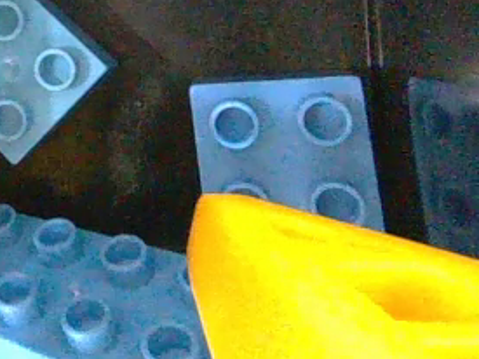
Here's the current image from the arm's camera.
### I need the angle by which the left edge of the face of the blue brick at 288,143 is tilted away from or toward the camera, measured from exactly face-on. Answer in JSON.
{"direction": "toward", "degrees": 3}

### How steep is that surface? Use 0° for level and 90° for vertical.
1 degree

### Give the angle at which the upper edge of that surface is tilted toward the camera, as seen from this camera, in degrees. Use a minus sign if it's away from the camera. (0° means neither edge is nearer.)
8

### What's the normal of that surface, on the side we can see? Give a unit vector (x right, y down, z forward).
[0.00, 0.18, -0.98]

